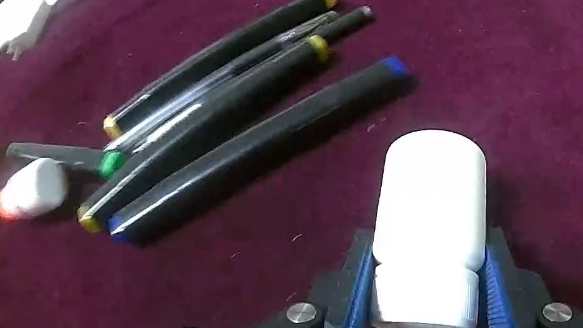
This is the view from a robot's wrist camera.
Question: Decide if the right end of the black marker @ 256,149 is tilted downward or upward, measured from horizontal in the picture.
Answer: up

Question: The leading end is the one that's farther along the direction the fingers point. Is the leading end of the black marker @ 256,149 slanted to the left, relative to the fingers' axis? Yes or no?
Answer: no

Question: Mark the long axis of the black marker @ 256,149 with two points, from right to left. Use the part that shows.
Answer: 406,69 and 113,238

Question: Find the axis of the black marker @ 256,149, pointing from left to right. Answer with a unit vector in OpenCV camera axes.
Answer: x=0.87, y=-0.49, z=0.02

